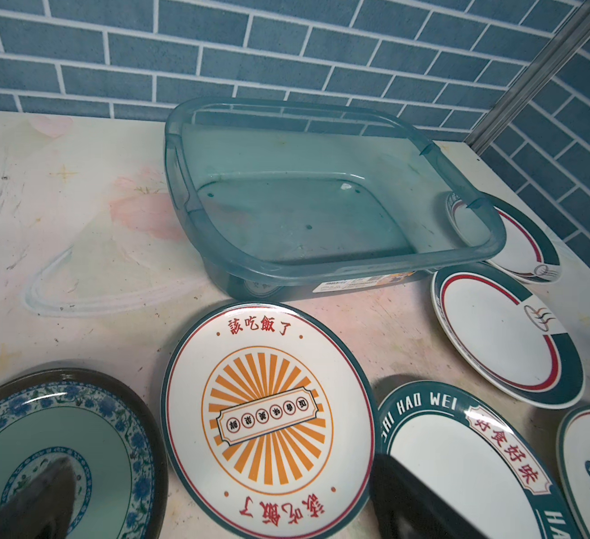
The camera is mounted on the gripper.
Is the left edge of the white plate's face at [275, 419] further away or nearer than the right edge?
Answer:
nearer
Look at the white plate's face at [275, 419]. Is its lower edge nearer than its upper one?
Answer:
yes
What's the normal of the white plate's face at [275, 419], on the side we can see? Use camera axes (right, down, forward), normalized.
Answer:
(0.32, -0.59, -0.74)
